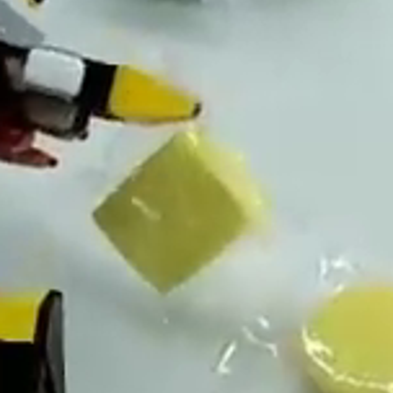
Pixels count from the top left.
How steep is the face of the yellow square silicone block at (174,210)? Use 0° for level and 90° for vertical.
60 degrees
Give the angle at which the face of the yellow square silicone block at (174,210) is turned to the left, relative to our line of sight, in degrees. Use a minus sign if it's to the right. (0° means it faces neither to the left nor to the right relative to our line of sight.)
22
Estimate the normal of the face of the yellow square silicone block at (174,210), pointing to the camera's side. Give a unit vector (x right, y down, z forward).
(-0.33, 0.21, -0.92)
